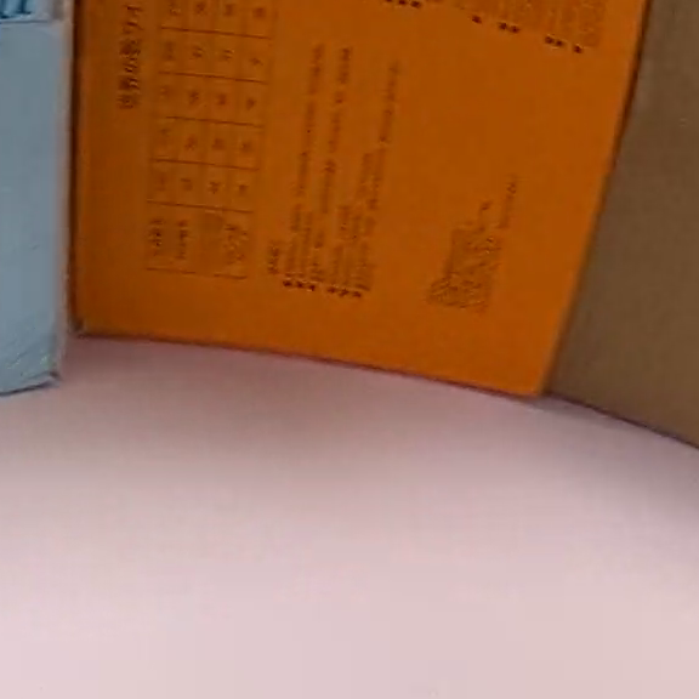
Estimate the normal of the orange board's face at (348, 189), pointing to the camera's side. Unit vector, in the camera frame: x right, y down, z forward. [0.13, 0.39, -0.91]
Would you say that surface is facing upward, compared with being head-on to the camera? No.
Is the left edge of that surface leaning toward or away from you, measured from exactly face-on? Toward.
